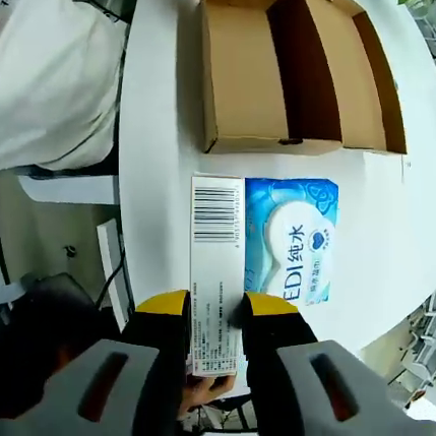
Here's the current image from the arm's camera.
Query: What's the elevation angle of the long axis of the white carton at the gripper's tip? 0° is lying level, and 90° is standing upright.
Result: 14°
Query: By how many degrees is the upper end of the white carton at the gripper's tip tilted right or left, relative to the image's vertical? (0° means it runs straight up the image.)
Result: Right by 1°
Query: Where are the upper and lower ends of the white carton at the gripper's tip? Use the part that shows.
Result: (218, 175) and (213, 376)
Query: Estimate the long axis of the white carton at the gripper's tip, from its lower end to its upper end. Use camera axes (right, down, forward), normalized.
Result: (0.01, -0.99, 0.10)
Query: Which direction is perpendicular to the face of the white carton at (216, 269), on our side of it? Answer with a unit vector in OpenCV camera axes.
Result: (0.16, -0.10, -0.98)
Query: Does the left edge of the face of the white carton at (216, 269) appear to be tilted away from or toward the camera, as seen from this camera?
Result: Toward the camera
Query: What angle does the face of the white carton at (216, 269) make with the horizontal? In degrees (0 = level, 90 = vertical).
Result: 15°
